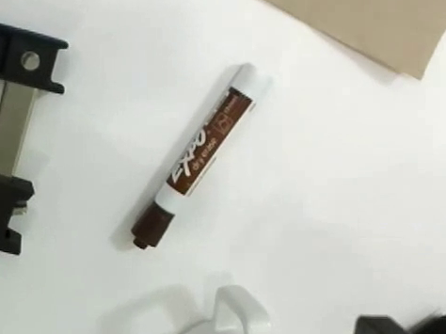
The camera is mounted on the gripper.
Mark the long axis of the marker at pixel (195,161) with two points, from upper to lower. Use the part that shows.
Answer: (258,69) and (137,246)
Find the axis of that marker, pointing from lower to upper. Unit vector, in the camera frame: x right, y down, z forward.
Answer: (0.55, -0.83, -0.09)
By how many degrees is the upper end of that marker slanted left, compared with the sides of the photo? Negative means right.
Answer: -34
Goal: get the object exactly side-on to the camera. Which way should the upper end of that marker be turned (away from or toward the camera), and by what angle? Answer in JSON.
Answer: {"turn": "away", "degrees": 6}
